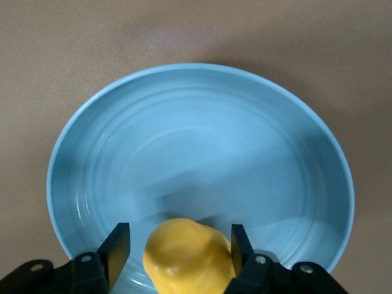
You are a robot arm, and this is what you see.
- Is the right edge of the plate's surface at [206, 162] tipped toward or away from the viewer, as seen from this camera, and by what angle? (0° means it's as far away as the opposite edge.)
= Toward by 4°.
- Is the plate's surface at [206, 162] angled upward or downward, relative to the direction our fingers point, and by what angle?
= Down by 12°.
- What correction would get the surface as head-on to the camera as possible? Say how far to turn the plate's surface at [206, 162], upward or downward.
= Turn it up by 22°.
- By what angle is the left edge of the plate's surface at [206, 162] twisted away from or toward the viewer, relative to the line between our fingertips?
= Away by 6°.
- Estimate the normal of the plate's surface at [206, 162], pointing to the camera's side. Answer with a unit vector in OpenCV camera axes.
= (-0.10, 0.32, -0.94)
